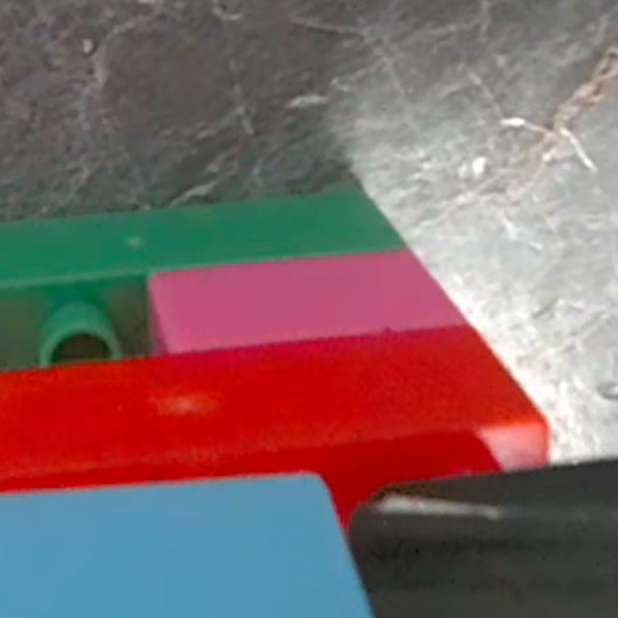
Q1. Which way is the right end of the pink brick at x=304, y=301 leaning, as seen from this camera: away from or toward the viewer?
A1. Away.

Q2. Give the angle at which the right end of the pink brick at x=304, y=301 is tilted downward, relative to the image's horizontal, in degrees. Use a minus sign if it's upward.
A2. -5

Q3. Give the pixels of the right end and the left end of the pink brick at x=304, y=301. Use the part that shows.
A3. x=462, y=286 and x=150, y=315

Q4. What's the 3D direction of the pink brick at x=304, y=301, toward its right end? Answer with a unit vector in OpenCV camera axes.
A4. x=0.98, y=-0.09, z=0.19

